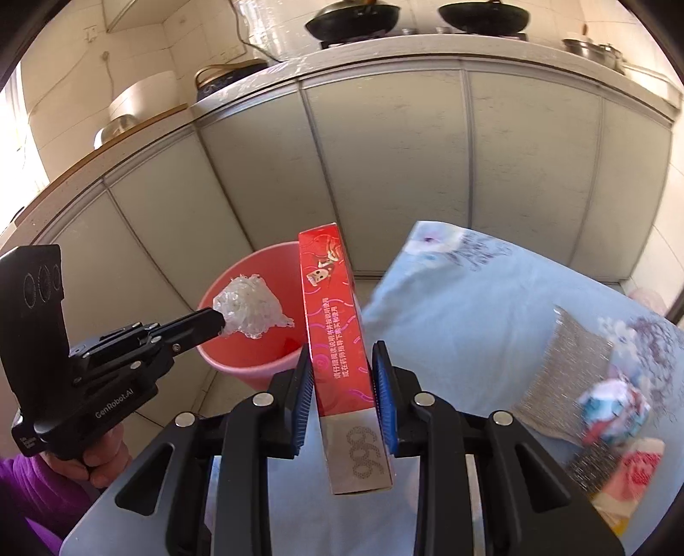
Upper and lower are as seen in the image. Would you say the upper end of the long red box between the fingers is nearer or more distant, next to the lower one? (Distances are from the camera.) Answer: more distant
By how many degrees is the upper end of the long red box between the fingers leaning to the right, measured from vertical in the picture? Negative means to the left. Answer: -9
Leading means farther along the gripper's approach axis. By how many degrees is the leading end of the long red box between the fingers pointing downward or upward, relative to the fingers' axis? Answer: upward by 44°
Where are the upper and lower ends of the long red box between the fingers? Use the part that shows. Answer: (x=320, y=225) and (x=362, y=495)
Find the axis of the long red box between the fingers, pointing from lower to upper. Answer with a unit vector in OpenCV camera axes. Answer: (-0.15, -0.84, 0.53)
